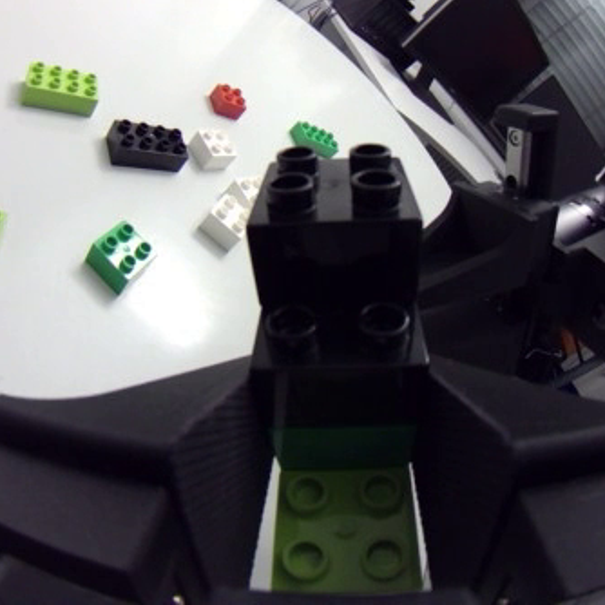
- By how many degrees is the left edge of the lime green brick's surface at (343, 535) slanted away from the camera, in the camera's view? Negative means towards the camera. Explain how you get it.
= Normal (right, down, forward): x=-0.11, y=-0.80, z=-0.60
Result: 3
